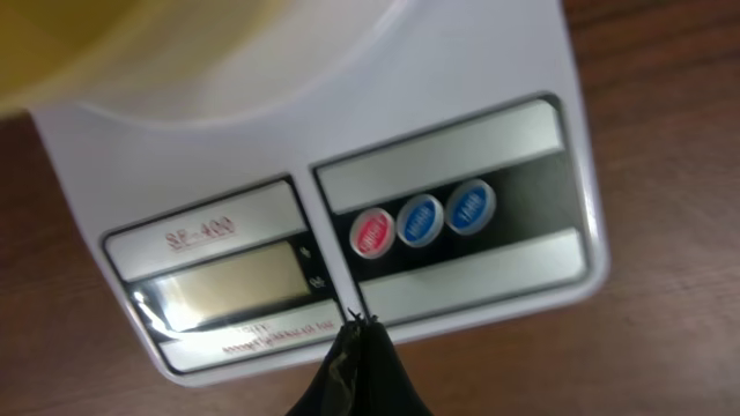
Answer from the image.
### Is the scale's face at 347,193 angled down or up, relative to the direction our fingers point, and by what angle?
10° up

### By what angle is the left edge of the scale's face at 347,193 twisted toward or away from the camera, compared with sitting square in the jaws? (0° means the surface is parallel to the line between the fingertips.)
5° away from the camera

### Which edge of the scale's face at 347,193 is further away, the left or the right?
the left edge

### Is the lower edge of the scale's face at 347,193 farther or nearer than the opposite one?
farther

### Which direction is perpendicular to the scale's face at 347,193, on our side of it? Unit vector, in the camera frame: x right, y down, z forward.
(-0.09, 0.27, -0.96)

